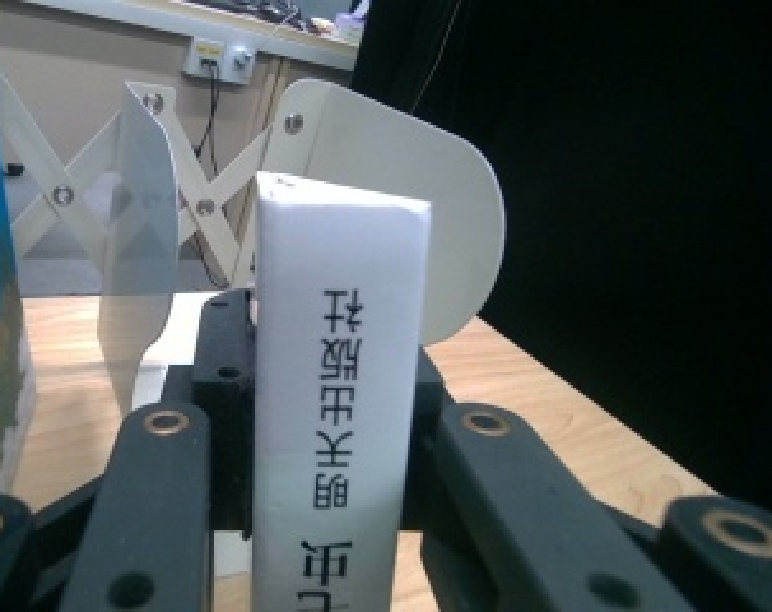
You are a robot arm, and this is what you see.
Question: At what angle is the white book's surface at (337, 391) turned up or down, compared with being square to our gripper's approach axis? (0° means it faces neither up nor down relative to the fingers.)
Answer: Up by 4°.

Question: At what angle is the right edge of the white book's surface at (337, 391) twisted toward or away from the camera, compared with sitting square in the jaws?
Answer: 0°.

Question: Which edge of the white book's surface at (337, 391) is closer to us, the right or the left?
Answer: Left.

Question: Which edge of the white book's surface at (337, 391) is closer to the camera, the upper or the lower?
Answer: Upper.

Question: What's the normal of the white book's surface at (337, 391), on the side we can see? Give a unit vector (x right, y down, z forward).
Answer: x=0.25, y=0.25, z=-0.94

